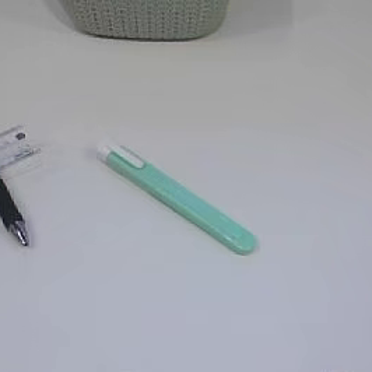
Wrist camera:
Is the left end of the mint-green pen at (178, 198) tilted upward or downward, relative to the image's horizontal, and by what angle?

upward by 34 deg

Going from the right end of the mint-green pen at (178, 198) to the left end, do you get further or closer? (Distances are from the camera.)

further

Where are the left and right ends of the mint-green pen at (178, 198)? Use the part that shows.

(100, 144) and (254, 250)

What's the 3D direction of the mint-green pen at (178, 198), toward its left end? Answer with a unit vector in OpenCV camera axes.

[-0.76, -0.51, 0.41]

